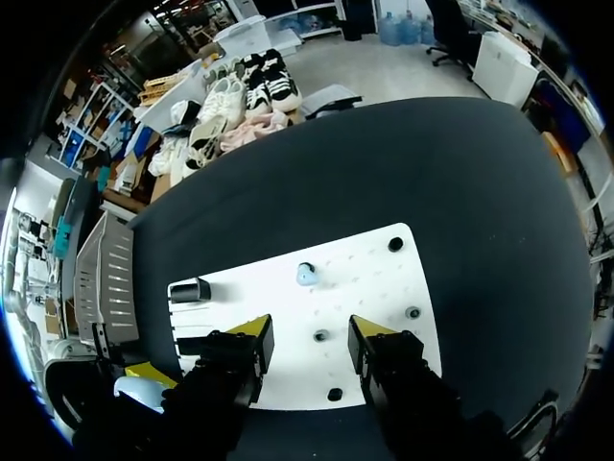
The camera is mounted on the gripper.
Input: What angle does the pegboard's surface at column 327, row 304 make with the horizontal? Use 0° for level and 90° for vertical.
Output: 0°
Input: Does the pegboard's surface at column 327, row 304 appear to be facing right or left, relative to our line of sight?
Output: left
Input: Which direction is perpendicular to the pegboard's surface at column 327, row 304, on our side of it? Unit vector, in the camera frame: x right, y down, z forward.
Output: (-0.26, -0.29, -0.92)
